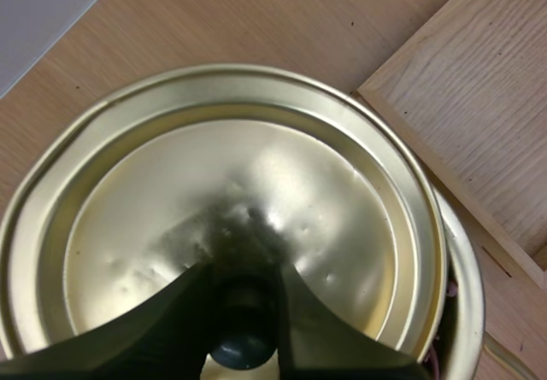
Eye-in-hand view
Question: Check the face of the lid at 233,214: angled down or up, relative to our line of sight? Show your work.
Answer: Normal (right, down, forward): (0.04, 0.07, -1.00)
Result: down

